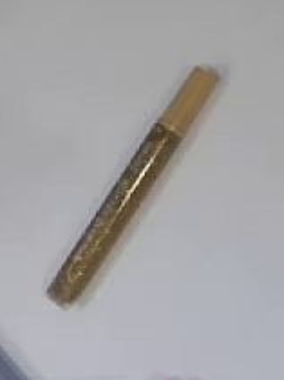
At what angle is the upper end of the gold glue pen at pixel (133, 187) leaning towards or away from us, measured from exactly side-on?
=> towards us by 1°
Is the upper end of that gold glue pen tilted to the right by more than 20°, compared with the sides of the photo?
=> yes
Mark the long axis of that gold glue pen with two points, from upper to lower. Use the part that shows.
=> (210, 69) and (56, 303)
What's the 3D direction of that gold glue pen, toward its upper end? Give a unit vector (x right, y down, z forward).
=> (0.55, -0.83, -0.02)
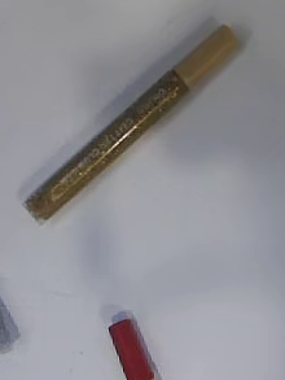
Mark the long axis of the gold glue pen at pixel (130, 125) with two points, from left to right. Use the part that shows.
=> (33, 215) and (233, 31)
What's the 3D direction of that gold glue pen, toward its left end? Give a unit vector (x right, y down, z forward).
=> (-0.75, 0.66, 0.04)
